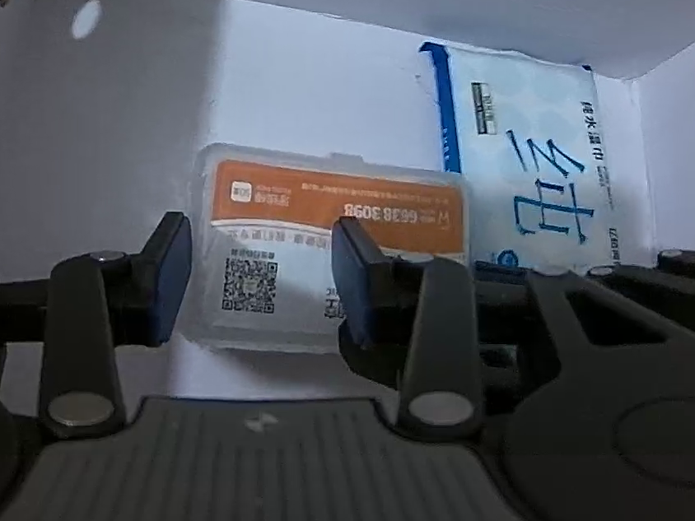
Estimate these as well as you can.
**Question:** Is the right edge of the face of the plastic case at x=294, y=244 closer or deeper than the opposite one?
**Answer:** deeper

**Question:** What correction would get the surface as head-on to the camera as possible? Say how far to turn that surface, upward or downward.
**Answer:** turn it 8 degrees down

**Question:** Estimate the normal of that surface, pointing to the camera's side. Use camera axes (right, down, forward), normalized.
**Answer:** x=0.33, y=-0.11, z=-0.94

